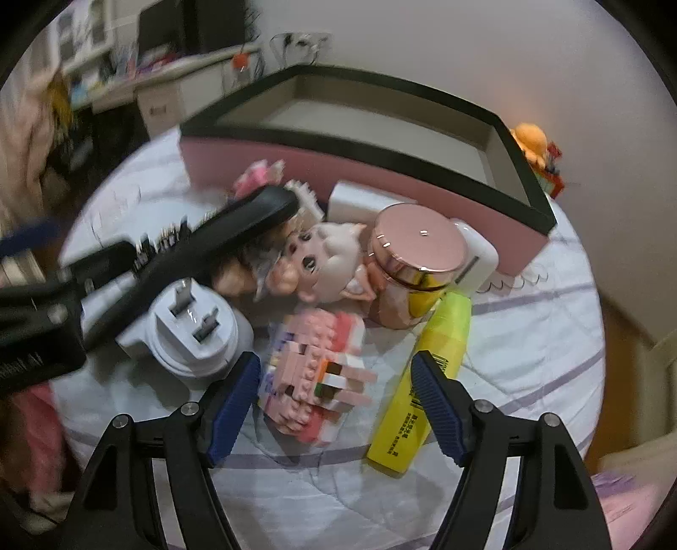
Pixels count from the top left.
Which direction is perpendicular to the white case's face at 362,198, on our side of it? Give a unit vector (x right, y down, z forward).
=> [0.08, -0.51, -0.86]
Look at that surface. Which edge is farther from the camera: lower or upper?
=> the upper edge
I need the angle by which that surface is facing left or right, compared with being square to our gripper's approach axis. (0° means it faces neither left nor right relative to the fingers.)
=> 4° right
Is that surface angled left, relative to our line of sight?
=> no
